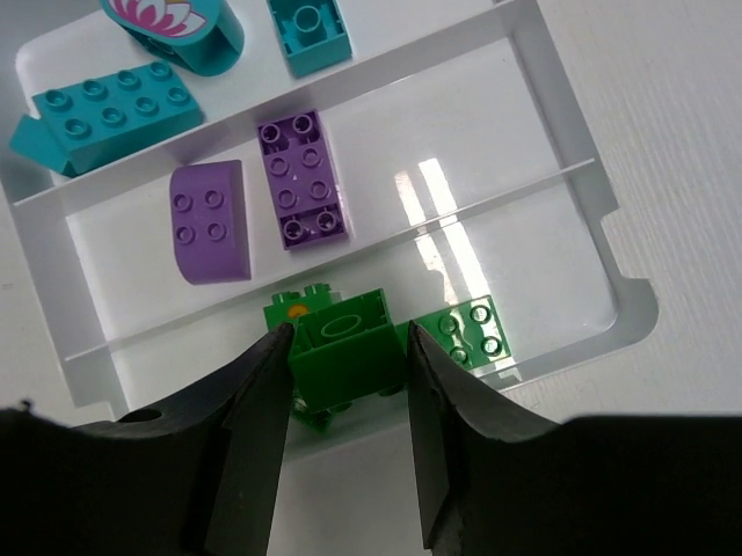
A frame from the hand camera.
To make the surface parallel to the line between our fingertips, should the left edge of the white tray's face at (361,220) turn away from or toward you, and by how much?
Turn it toward me by 5 deg
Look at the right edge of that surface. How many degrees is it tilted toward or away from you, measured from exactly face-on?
Toward by 6 deg
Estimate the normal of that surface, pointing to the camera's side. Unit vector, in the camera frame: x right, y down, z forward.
x=-0.09, y=-0.03, z=-1.00
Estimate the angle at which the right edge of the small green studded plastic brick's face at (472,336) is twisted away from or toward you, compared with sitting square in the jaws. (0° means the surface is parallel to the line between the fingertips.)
Away by 1 deg
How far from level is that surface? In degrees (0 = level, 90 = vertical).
11 deg
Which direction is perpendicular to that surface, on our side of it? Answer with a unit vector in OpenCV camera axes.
x=0.02, y=-0.20, z=-0.98
